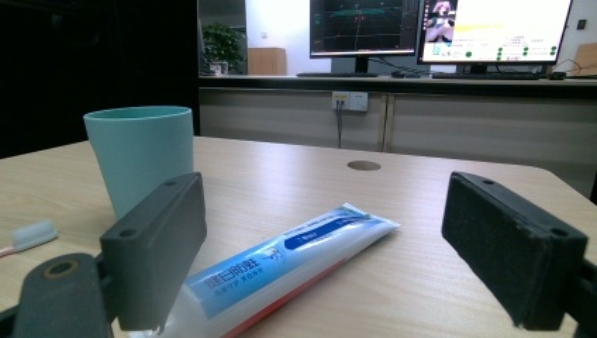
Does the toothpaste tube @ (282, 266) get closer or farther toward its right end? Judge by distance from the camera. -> farther
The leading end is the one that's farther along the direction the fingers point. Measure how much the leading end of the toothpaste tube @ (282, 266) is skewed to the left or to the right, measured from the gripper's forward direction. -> right by 41°
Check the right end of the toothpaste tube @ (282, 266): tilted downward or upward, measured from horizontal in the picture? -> up
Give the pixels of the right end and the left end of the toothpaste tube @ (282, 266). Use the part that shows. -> (387, 208) and (159, 334)
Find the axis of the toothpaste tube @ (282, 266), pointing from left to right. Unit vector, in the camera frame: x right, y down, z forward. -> x=0.65, y=-0.15, z=0.74
